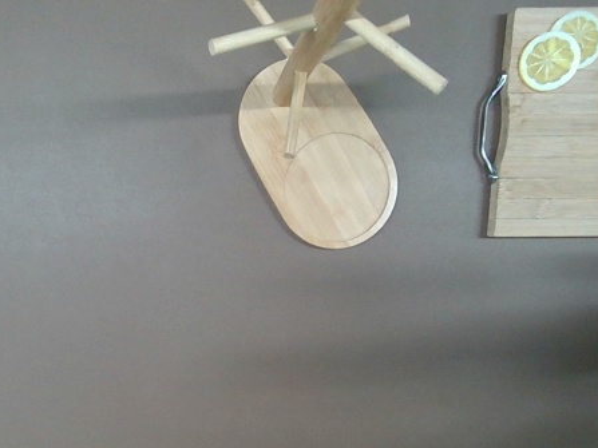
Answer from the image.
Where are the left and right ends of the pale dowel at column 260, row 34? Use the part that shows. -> column 208, row 48 and column 315, row 20
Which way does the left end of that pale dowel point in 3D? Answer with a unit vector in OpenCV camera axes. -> [-0.80, 0.32, -0.52]
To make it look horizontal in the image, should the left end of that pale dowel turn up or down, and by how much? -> Turn it 15 degrees up
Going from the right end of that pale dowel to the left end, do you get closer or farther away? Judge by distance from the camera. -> Closer
